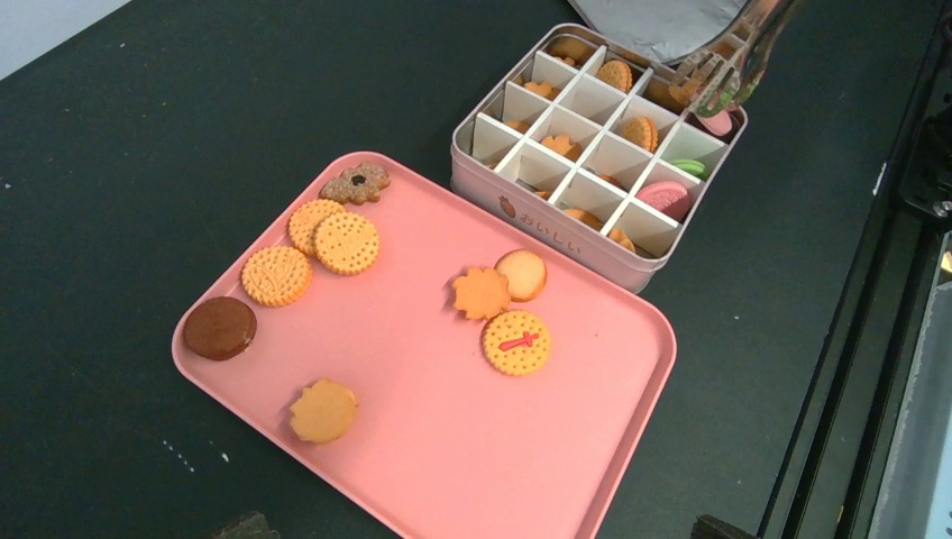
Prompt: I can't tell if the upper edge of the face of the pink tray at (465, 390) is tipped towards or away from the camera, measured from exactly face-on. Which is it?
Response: away

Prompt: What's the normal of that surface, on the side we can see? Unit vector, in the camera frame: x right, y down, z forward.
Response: x=0.05, y=-0.44, z=-0.90

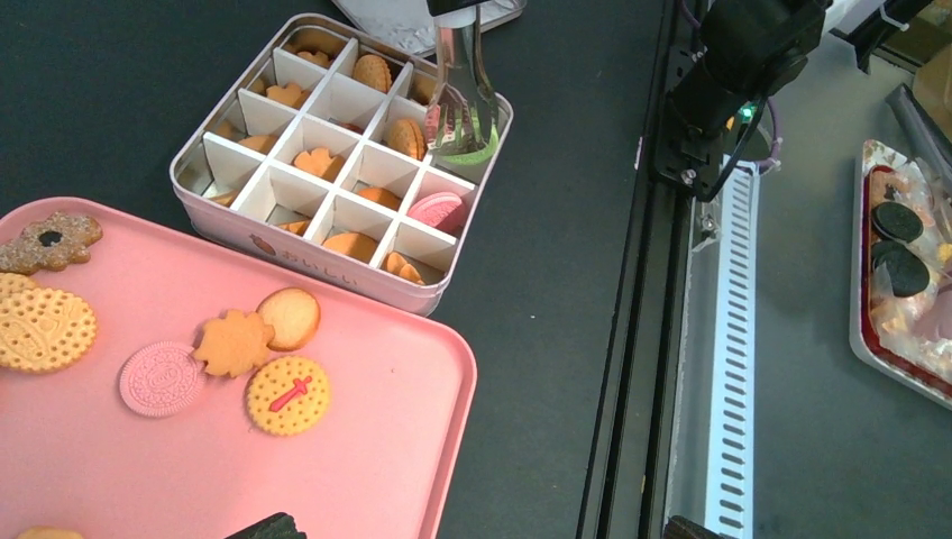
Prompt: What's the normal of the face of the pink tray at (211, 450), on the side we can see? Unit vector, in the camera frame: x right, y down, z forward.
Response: x=0.26, y=-0.42, z=-0.87

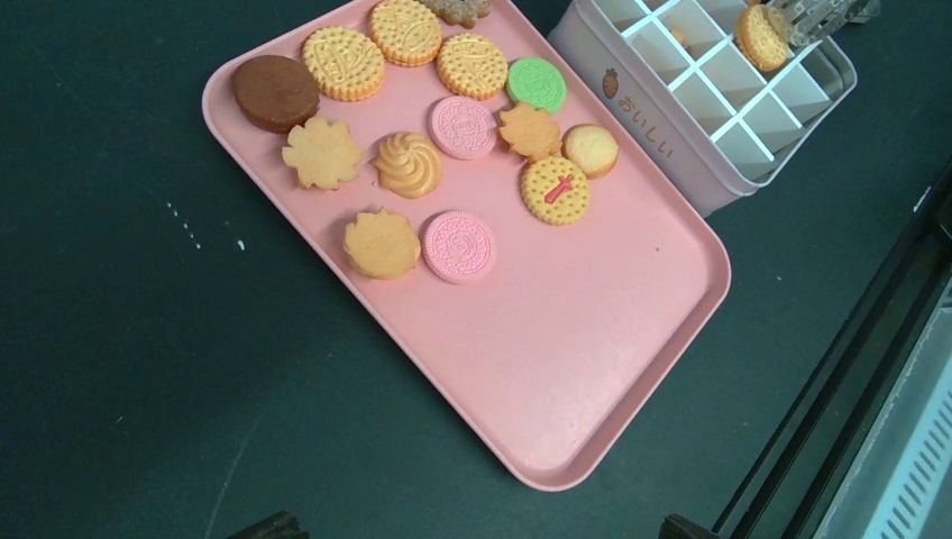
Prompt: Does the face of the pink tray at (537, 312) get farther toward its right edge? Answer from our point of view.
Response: yes

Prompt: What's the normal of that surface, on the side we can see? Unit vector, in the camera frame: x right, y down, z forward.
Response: x=0.30, y=-0.26, z=-0.92

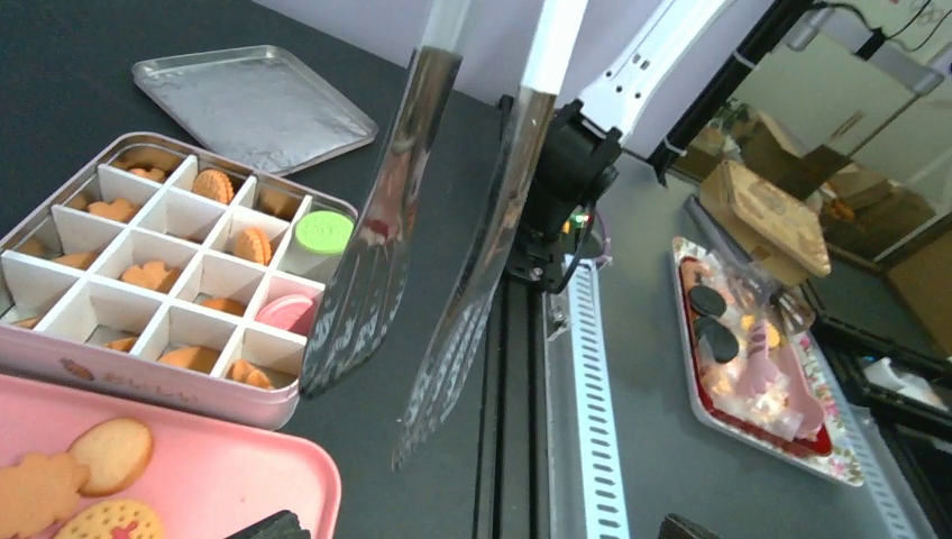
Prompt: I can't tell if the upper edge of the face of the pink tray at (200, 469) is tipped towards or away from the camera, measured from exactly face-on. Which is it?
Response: away

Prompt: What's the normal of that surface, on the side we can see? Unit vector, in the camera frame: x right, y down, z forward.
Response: x=0.40, y=-0.62, z=-0.68

